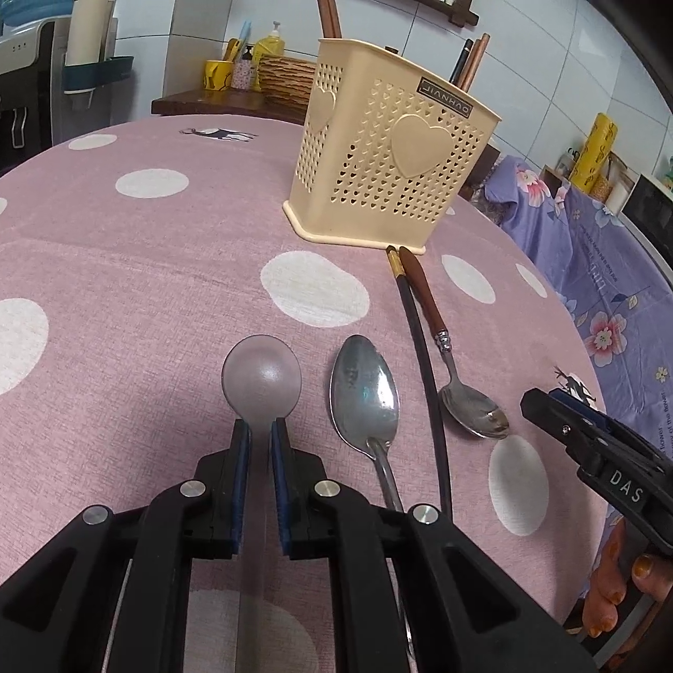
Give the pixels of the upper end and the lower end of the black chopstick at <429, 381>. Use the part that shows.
<390, 246> and <447, 521>

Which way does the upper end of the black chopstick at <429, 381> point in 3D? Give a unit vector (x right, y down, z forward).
x=-0.05, y=-0.77, z=0.64

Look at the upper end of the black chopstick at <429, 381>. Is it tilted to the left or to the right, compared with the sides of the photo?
To the left.

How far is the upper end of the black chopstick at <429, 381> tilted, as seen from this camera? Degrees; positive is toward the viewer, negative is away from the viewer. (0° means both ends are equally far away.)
-36

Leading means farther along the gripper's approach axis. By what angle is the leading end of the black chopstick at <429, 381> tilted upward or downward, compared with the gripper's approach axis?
37° upward.

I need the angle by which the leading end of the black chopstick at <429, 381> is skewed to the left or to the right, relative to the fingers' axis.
8° to the right.

